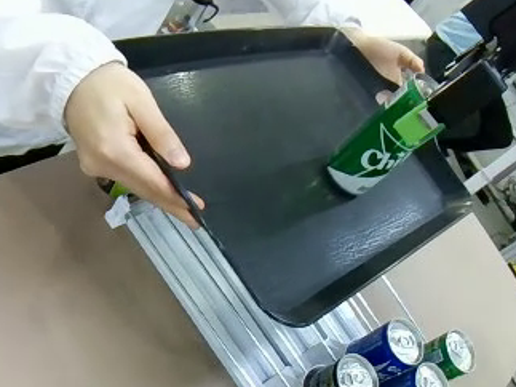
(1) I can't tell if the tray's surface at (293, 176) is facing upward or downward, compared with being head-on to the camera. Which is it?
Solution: upward
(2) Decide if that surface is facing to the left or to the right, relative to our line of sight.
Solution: to the right
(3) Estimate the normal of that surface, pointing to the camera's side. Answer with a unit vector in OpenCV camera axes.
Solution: (0.52, -0.53, -0.67)
